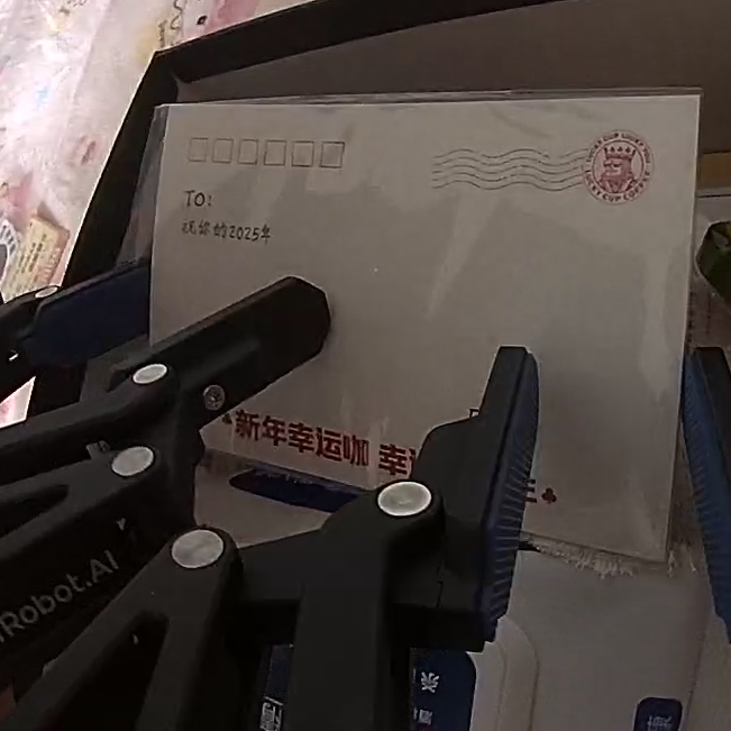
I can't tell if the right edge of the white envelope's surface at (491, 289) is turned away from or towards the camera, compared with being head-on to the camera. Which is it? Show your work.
Normal (right, down, forward): (-0.58, 0.02, -0.82)
Result: towards
